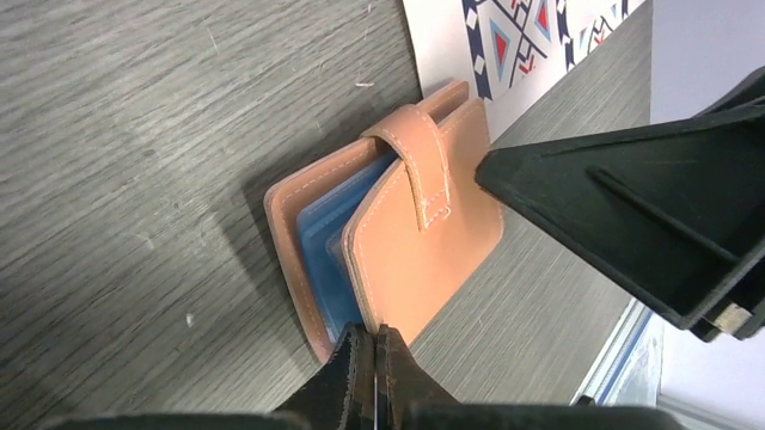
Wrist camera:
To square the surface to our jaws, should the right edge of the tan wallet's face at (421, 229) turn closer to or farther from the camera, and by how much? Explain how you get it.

Normal (right, down, forward): x=0.82, y=0.10, z=-0.57
Line between the fingertips: x=1.00, y=0.00, z=0.01
Result: turn it closer to the camera by 54 degrees

